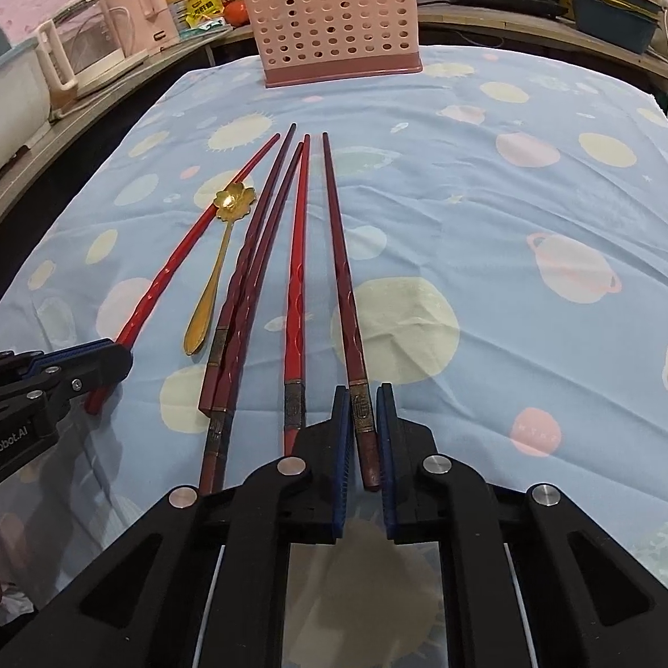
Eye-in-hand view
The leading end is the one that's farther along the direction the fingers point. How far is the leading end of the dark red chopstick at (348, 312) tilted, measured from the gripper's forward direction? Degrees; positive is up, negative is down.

39

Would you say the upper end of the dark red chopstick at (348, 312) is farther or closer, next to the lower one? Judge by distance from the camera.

Farther.

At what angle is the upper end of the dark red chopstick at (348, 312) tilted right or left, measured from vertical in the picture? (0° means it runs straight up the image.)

Left by 8 degrees.

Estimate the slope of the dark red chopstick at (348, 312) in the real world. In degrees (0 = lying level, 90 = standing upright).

1 degree.

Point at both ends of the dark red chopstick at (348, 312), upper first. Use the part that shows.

(324, 133) and (374, 490)

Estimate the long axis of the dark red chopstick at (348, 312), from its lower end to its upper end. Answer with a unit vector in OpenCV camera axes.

x=-0.09, y=-0.84, z=0.54

